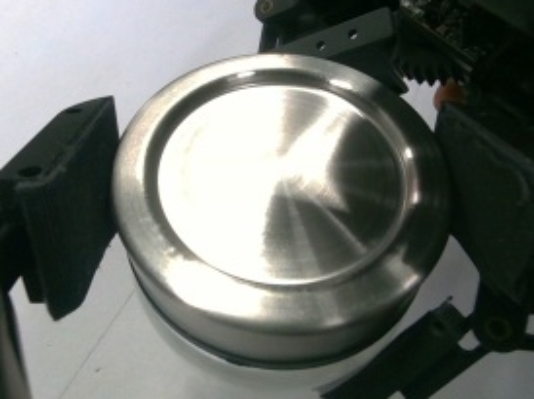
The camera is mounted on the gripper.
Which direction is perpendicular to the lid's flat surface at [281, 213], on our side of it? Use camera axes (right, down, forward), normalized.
[0.03, -0.42, -0.91]
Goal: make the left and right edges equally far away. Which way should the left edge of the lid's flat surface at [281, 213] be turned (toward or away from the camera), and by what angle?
Turn it 4 degrees away from the camera
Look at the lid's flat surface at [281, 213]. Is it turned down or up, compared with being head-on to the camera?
Up
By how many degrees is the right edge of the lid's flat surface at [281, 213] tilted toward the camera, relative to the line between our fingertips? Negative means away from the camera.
0
